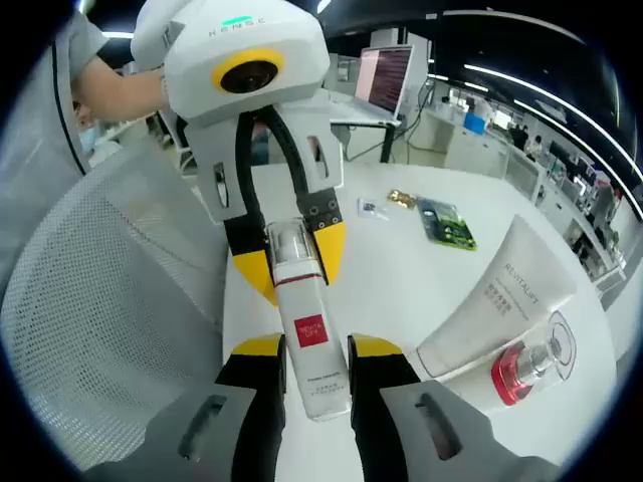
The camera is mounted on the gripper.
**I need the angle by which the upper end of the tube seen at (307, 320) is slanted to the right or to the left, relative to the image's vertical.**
to the left by 14 degrees

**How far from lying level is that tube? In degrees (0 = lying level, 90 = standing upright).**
19 degrees

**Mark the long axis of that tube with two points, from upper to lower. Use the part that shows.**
(284, 220) and (334, 417)

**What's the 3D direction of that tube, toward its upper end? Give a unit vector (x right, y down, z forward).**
x=-0.25, y=-0.88, z=0.41

